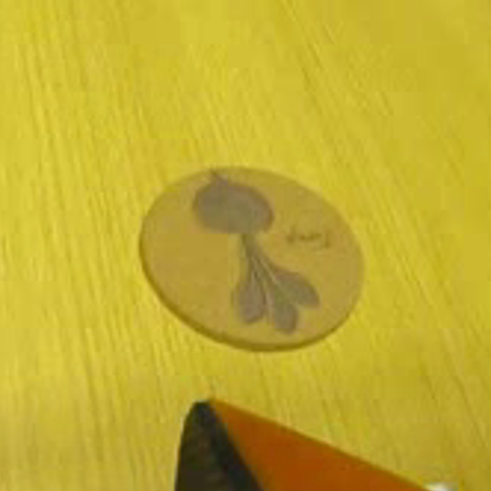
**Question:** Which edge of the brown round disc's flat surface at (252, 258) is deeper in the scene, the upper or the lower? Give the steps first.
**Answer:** Normal (right, down, forward): [0.33, -0.56, -0.76]
Result: Upper

